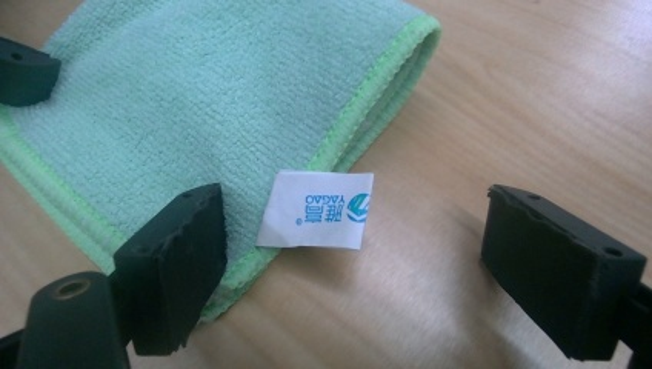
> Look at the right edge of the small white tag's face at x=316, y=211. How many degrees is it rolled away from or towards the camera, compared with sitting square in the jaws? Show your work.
Normal (right, down, forward): x=-0.30, y=-0.15, z=-0.94
Line between the fingertips: x=1.00, y=0.01, z=0.01
Result: 18 deg towards.
